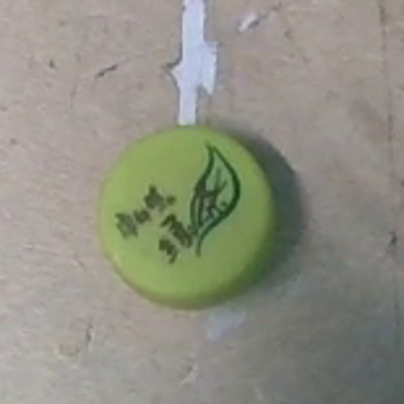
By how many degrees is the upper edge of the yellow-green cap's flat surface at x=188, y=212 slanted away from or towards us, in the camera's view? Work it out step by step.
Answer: Normal (right, down, forward): (-0.08, -0.15, -0.99)
Result: 8° away
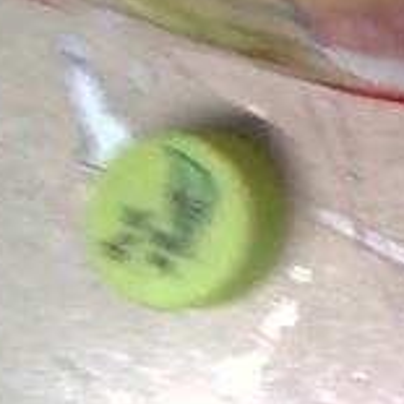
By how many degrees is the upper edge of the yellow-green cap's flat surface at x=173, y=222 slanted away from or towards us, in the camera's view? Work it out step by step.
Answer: Normal (right, down, forward): (-0.49, -0.03, -0.87)
Result: 1° away
